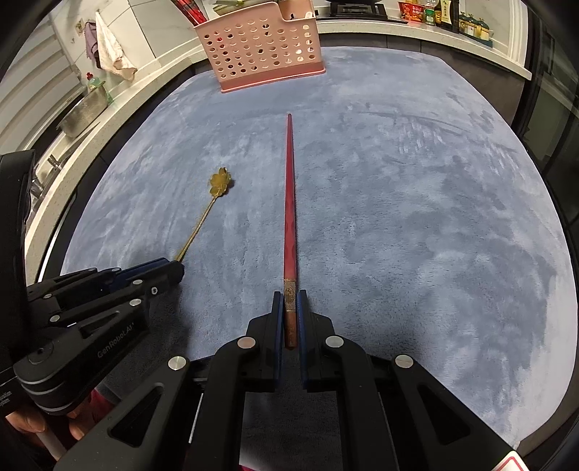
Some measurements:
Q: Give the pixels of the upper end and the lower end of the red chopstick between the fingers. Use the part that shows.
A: (290,113) and (290,349)
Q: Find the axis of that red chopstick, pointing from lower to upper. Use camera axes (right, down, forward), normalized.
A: [0.00, -0.83, 0.56]
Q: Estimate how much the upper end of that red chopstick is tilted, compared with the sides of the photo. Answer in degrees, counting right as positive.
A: 0
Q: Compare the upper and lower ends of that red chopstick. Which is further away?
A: upper
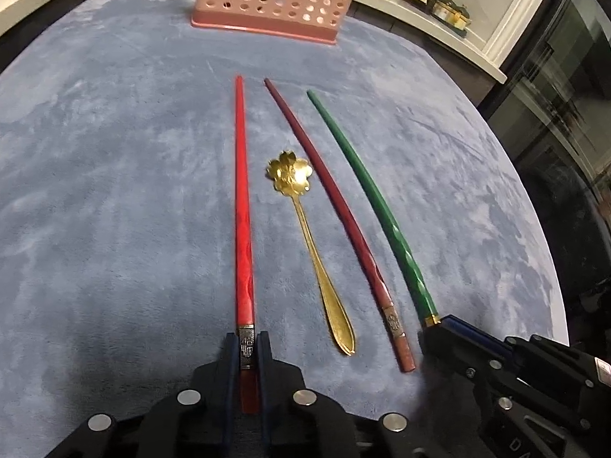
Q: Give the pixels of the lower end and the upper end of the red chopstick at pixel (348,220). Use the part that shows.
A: (409,371) and (264,79)
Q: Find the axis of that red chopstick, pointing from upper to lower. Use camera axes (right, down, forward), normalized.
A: [0.38, 0.85, -0.36]
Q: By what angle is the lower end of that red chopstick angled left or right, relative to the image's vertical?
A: right by 26 degrees
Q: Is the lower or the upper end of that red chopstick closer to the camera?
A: lower
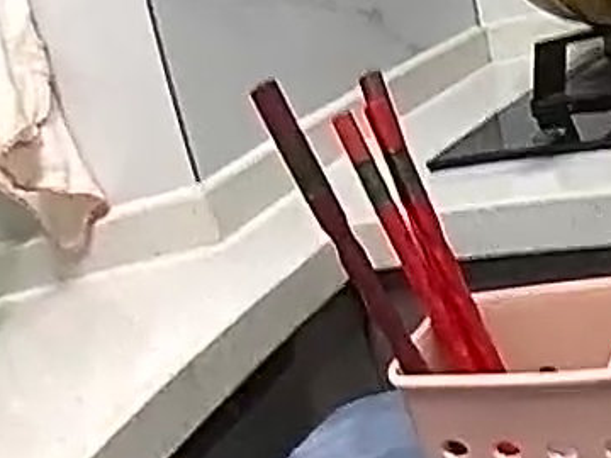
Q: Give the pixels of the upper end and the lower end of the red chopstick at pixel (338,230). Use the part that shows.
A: (260,83) and (420,376)
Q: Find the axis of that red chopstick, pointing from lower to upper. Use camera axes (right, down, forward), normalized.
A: [-0.50, -0.86, -0.11]
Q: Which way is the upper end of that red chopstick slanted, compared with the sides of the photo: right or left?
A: left
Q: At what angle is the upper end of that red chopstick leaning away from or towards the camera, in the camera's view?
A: towards by 8 degrees
